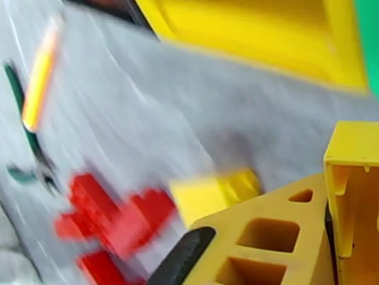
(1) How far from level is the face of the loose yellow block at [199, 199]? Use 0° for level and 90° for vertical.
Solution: 1°
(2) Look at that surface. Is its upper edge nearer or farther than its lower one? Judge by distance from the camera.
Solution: nearer
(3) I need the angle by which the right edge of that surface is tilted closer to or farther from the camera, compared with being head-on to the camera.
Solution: 42° closer to the camera
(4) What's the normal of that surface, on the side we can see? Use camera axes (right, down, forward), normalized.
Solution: (-0.65, 0.20, -0.73)
